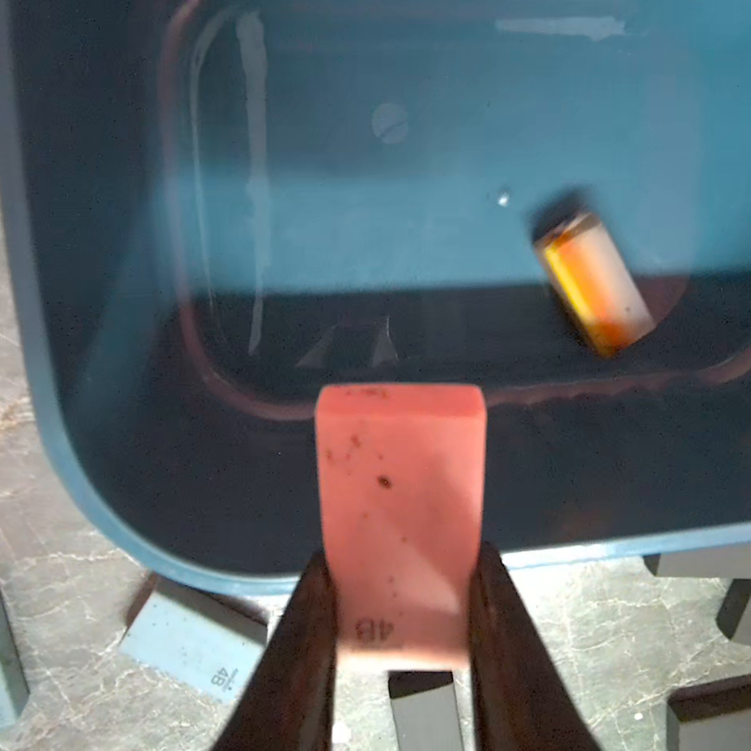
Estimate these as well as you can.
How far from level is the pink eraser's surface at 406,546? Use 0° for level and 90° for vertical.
8 deg
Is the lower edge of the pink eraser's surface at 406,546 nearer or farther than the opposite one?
Farther
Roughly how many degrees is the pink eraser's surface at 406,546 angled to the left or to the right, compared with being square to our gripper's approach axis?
1 deg left
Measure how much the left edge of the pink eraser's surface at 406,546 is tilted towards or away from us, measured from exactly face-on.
1 deg away
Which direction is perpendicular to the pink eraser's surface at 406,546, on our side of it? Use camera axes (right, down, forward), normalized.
[-0.07, 0.41, -0.91]
